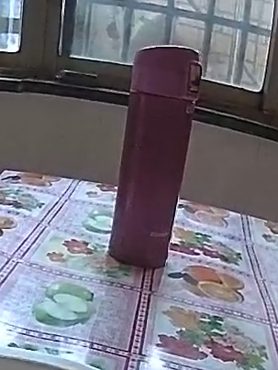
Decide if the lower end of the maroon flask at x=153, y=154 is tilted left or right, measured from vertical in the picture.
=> left
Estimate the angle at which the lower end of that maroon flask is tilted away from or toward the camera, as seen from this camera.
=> away from the camera by 10°
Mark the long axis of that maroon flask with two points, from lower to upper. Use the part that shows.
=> x=135, y=265 and x=167, y=44
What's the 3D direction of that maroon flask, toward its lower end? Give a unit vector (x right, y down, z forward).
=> x=-0.16, y=0.96, z=0.23
